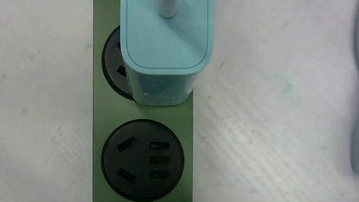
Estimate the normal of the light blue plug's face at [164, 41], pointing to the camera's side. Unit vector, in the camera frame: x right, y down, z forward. x=0.10, y=-0.18, z=-0.98
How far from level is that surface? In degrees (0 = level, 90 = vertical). 5°.
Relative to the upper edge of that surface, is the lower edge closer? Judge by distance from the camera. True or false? True.
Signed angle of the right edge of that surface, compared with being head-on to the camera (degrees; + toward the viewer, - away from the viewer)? -3
